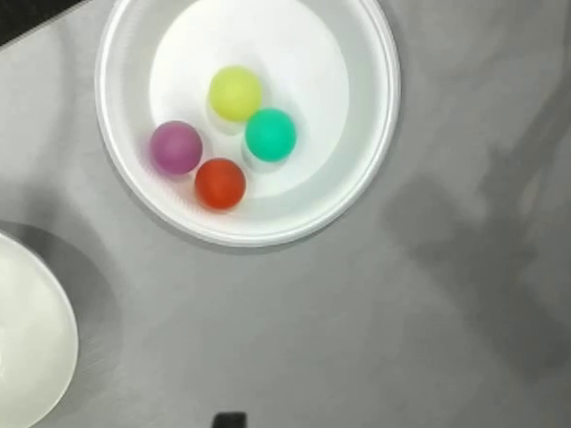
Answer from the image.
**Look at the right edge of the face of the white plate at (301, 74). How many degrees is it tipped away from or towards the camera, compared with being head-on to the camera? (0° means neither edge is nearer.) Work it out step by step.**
Normal (right, down, forward): [0.11, 0.21, -0.97]
Result: 8 degrees away

